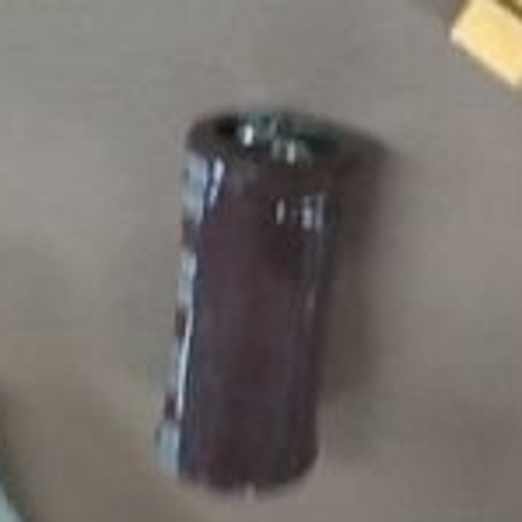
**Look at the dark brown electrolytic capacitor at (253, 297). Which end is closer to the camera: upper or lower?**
Upper.

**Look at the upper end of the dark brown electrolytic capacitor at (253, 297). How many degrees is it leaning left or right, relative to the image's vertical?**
6 deg right.

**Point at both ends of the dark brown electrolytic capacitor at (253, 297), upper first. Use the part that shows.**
(273, 110) and (232, 489)

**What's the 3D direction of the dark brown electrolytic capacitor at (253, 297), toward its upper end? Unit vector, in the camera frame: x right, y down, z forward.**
(0.10, -0.92, -0.37)

